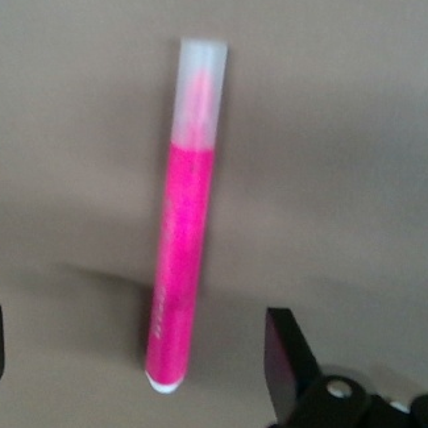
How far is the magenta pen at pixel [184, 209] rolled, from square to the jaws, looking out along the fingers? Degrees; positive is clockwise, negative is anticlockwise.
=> 7
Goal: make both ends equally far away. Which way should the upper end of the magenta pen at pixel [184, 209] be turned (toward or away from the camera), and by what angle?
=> Turn it 21 deg away from the camera
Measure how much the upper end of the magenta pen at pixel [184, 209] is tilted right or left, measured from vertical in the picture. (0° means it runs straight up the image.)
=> 7 deg right
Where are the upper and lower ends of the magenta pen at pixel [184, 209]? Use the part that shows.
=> [205, 39] and [162, 392]
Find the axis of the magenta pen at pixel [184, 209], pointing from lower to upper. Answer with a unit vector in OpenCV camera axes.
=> x=0.13, y=-0.94, z=-0.32
